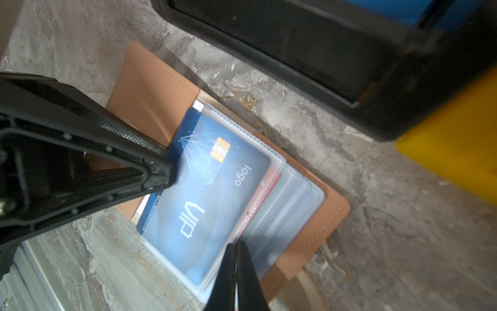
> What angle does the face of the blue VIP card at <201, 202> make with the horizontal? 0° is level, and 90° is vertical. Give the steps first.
Normal (right, down, forward): x=-0.25, y=0.04, z=-0.97
Up: x=-0.30, y=0.02, z=-0.95
Result: 4°
